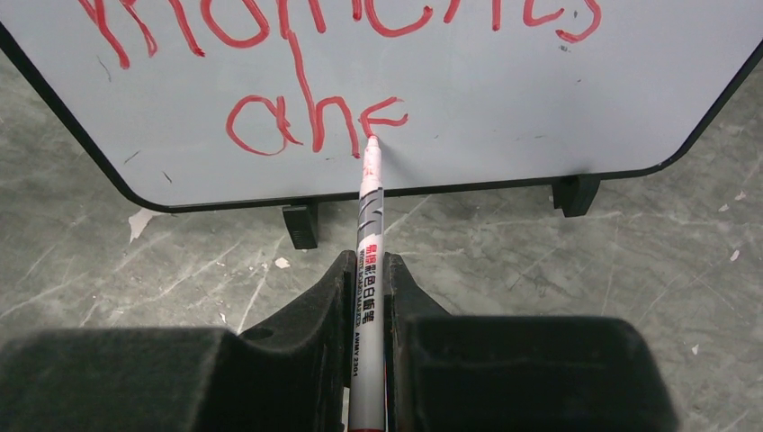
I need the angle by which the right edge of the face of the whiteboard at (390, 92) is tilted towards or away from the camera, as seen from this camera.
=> away by 6 deg
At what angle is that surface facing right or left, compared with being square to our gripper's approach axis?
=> right by 5 deg
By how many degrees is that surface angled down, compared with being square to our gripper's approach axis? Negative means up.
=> 2
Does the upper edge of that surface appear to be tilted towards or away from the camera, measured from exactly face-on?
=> towards
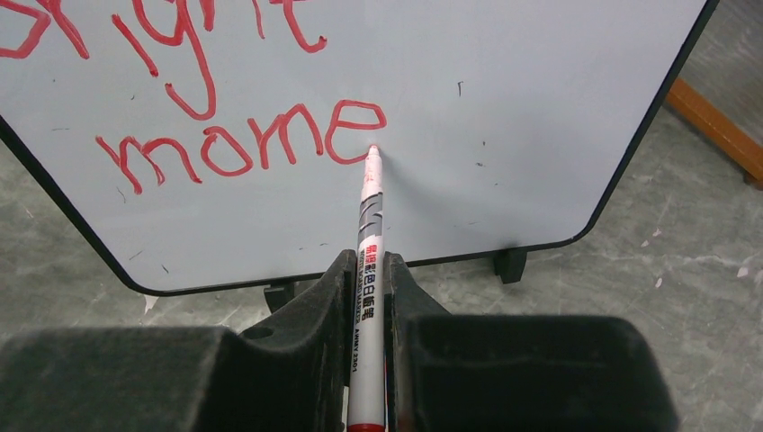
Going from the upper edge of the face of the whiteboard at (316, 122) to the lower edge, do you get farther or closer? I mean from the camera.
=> farther
